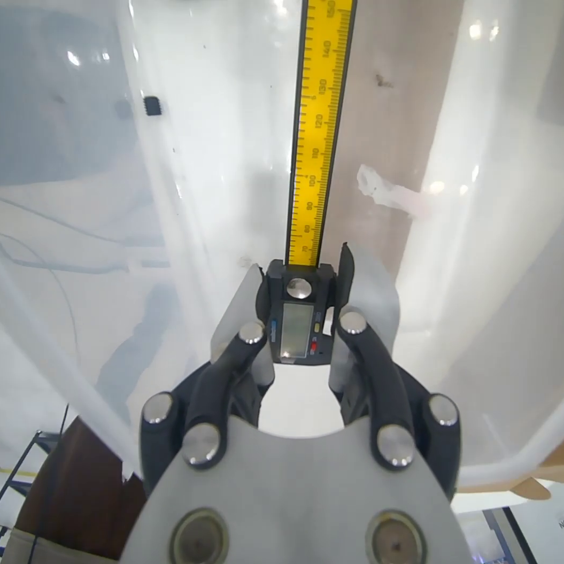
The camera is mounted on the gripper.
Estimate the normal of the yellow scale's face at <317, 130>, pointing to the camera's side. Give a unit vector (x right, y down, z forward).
[-0.05, 0.55, -0.83]
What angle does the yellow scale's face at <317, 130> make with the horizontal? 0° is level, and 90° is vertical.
0°
